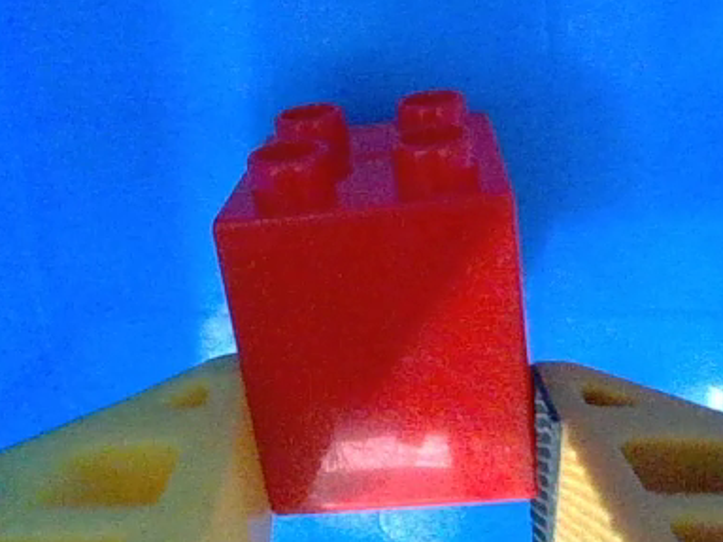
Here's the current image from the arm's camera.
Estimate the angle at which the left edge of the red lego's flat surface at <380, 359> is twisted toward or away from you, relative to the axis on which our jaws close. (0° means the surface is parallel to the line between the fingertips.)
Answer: 1 deg away
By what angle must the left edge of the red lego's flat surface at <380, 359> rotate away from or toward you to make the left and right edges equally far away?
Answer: turn it 3 deg toward me
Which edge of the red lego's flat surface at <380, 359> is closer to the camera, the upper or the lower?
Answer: upper
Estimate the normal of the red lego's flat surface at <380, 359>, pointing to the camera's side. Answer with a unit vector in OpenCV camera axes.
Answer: [-0.06, 0.44, -0.90]
